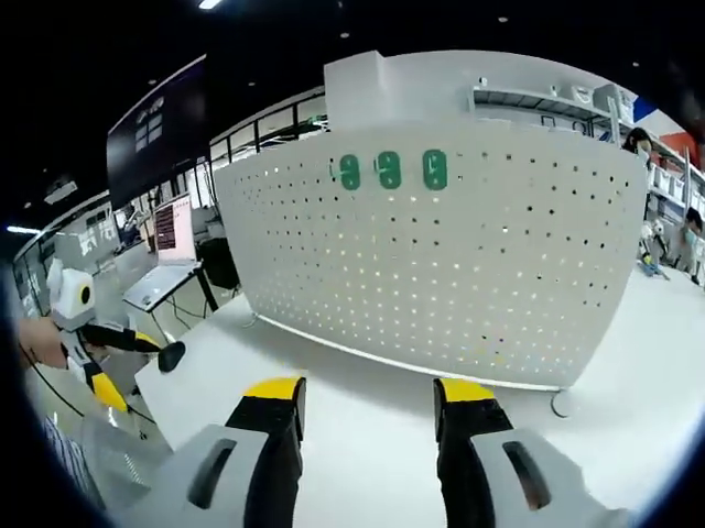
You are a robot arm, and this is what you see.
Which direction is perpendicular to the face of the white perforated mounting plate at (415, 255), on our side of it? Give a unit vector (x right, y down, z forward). (-0.49, 0.41, -0.77)
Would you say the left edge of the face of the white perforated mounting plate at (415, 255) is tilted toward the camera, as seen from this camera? no
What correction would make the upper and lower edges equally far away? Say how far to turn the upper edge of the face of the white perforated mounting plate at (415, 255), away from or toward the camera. turn it away from the camera by 23°
